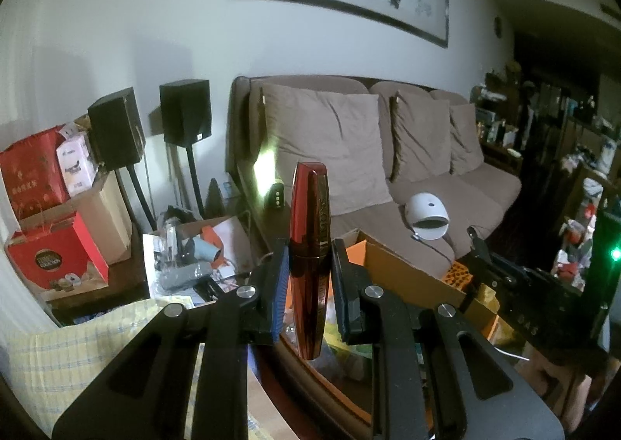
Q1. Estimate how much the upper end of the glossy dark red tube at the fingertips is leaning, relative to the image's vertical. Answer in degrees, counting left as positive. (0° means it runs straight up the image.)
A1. 0

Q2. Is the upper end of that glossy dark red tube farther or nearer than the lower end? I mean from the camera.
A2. nearer

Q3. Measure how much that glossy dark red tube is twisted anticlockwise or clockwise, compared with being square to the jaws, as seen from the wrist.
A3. anticlockwise by 1°

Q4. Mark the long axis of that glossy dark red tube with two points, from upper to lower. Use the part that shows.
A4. (310,162) and (309,359)

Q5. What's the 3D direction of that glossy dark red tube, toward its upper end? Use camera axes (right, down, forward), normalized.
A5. [0.00, -0.95, -0.32]

